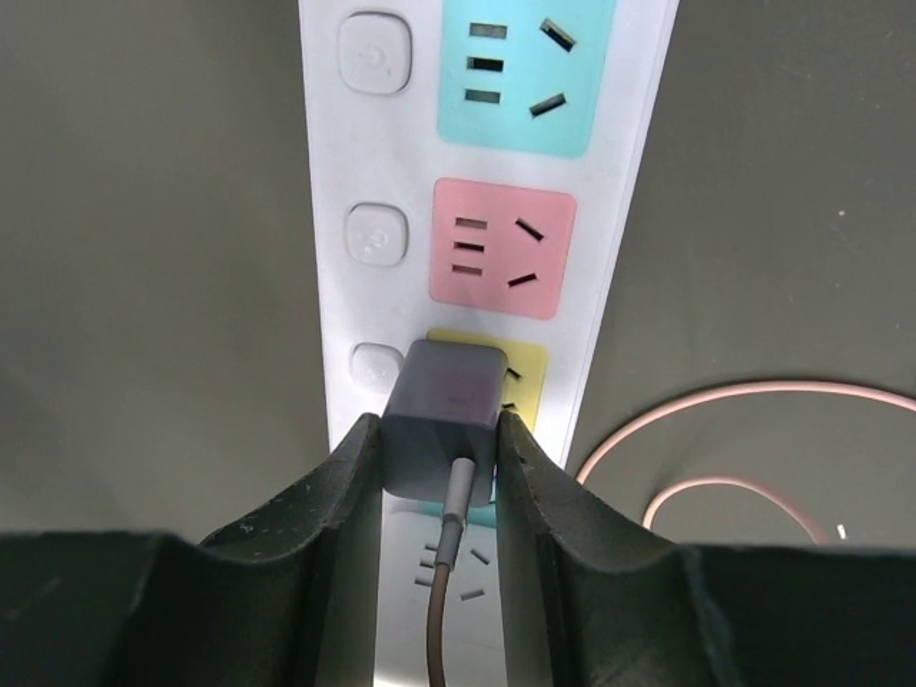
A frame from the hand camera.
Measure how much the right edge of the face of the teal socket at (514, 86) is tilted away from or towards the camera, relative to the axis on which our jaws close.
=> towards by 12 deg
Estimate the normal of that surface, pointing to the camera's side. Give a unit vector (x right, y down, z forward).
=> [-0.20, 0.53, -0.83]
